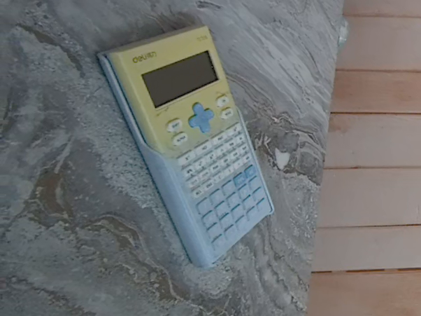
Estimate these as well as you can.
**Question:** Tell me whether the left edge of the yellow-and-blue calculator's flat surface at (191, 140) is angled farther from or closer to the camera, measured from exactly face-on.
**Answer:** Closer to the camera.

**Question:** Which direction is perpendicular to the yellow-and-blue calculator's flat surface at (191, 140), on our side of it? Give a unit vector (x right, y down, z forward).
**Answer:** [0.77, 0.01, -0.64]

